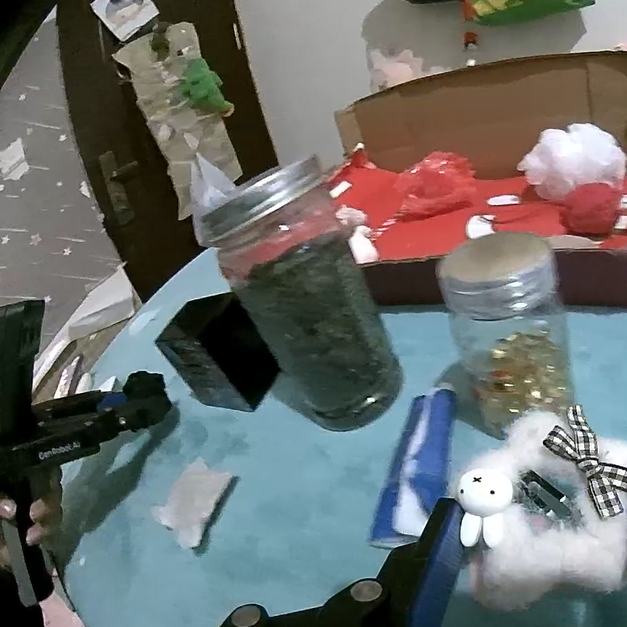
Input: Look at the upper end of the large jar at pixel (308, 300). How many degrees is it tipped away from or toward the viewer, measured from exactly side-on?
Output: Toward the viewer by 24°.
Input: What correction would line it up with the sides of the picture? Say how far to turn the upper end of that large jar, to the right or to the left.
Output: Turn it to the right by 25°.
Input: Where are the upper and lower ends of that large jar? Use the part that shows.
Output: (257, 176) and (371, 421)
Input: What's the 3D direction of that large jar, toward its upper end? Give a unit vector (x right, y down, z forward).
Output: (-0.43, -0.81, -0.39)
